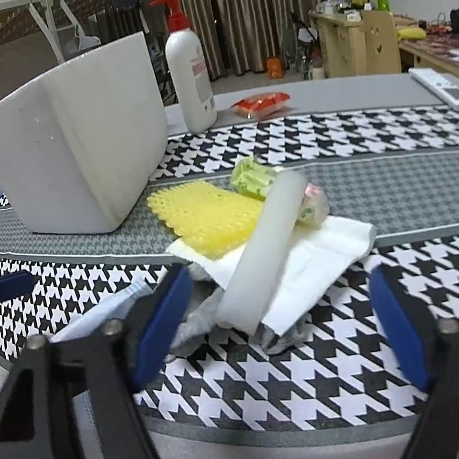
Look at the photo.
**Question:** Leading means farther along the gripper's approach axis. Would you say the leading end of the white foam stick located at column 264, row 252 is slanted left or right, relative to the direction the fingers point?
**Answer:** right

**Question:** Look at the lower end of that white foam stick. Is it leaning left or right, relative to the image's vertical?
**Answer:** left

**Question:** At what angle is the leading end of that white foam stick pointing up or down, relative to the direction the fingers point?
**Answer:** 37 degrees up

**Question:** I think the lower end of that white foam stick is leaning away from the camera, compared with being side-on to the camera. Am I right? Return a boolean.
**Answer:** false

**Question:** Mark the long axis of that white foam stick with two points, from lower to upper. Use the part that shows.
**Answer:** column 234, row 332 and column 294, row 171

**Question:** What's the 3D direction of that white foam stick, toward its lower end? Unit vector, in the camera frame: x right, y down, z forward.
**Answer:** x=-0.38, y=0.82, z=-0.43

